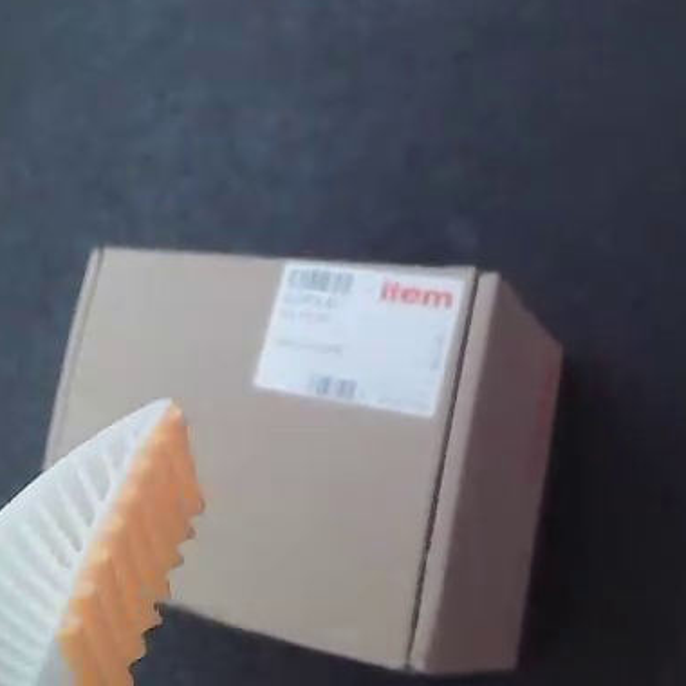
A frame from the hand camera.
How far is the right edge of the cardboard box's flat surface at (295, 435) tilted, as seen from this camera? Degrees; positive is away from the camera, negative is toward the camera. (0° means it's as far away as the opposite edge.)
-31

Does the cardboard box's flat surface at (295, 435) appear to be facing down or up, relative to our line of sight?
Up

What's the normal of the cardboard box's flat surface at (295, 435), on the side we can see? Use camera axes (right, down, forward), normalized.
(-0.46, -0.31, -0.83)

